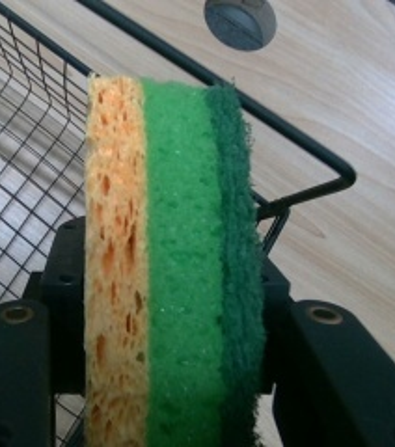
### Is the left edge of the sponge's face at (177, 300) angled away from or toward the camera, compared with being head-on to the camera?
Toward.

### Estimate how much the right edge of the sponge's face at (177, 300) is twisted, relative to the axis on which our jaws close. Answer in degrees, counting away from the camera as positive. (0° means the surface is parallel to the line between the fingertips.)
-1

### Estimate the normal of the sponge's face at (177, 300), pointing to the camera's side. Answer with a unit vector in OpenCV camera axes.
x=0.19, y=-0.17, z=-0.97

